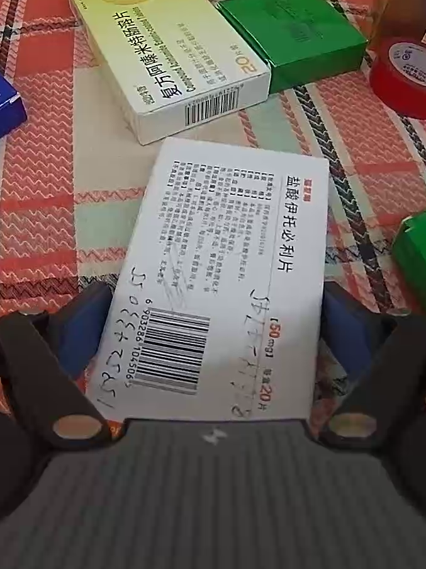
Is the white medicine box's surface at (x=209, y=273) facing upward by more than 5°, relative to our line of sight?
Yes.

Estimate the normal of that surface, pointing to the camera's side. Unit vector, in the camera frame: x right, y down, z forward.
(0.03, -0.37, -0.93)

